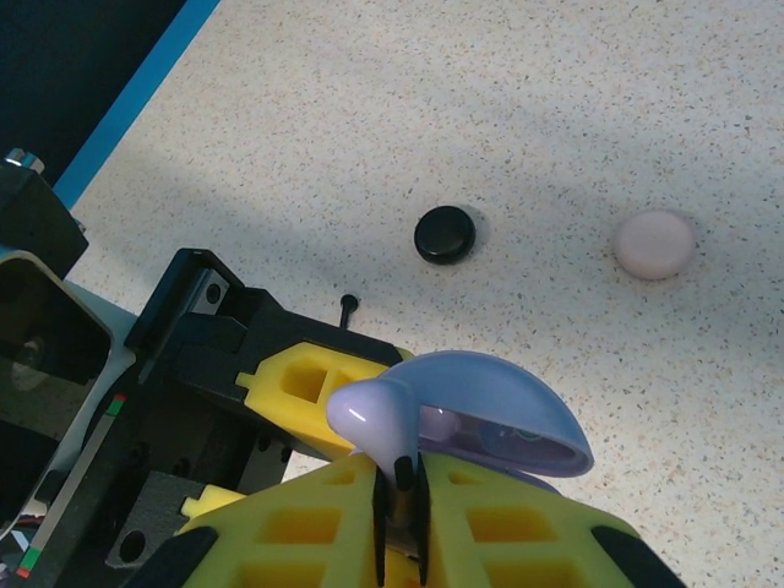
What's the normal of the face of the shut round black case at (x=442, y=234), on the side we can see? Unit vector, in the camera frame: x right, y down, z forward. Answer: [-0.33, -0.30, -0.90]
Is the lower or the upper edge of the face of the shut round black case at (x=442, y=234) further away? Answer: upper
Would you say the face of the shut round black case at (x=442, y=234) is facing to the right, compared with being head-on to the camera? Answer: no
